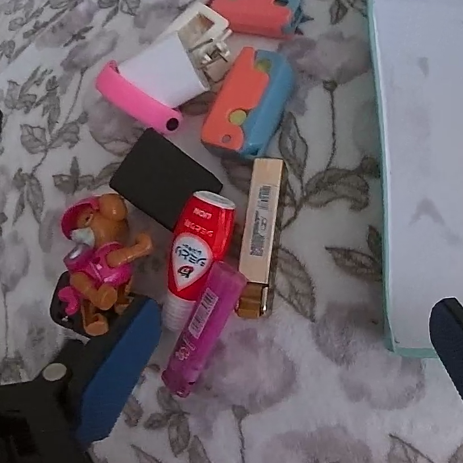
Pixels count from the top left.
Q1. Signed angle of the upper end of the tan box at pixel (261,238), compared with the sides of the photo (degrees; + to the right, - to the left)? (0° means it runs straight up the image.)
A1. 6

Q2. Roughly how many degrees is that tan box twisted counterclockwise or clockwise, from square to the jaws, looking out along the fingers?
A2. 6 degrees clockwise.

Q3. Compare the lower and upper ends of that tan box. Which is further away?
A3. The upper end.

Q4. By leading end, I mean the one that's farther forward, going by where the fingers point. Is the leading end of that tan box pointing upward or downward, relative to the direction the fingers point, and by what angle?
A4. 60 degrees upward.

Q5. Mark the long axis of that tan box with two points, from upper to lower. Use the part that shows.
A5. (270,157) and (252,318)

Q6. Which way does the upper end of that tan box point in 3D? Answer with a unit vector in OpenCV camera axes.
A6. x=0.13, y=-0.98, z=0.15

